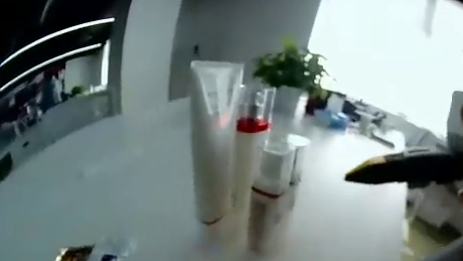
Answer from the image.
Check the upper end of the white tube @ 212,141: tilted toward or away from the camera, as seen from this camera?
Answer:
Toward the camera
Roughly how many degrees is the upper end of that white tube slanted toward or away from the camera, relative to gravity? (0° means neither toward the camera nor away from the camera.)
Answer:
2 deg away from the camera
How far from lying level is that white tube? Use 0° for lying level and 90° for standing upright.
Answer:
88 deg
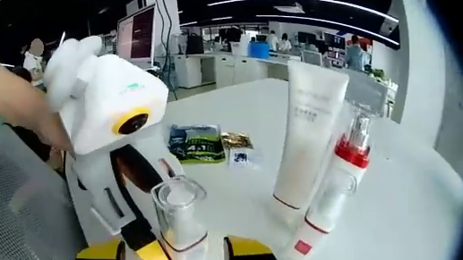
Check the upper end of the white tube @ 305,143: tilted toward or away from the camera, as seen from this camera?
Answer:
Toward the camera
